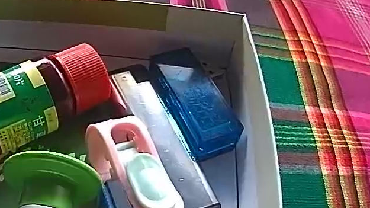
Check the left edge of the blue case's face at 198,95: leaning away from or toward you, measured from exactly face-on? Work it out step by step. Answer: Normal (right, down, forward): [0.17, -0.64, -0.75]
Result: toward me
